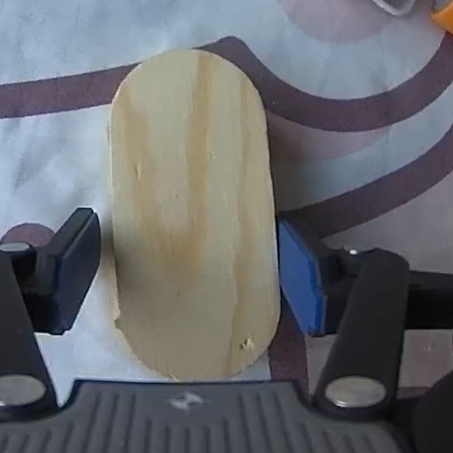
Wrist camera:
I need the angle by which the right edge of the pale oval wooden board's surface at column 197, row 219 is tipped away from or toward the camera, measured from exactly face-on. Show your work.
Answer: Normal (right, down, forward): x=0.16, y=0.01, z=-0.99
Result: Away from the camera by 6°.
